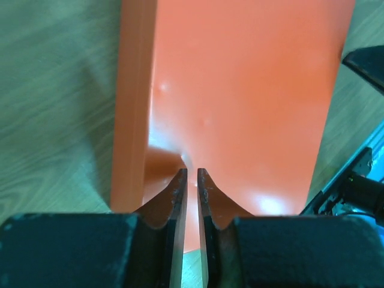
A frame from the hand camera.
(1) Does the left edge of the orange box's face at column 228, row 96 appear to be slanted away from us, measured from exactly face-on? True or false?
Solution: false
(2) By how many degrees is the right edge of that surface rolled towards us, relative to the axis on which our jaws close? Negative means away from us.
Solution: -33
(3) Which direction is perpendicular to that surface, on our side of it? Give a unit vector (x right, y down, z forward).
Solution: x=0.54, y=0.23, z=-0.81
